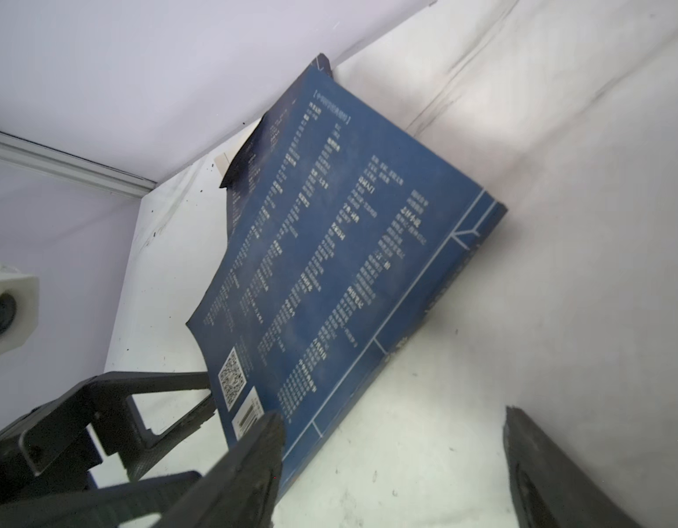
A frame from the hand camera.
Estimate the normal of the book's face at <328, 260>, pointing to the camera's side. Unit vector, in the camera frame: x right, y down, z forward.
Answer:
[-0.70, -0.12, -0.71]
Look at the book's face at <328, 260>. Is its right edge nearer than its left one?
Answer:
yes
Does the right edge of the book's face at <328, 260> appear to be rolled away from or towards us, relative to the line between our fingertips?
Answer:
towards us
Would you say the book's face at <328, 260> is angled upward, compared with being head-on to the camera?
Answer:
yes
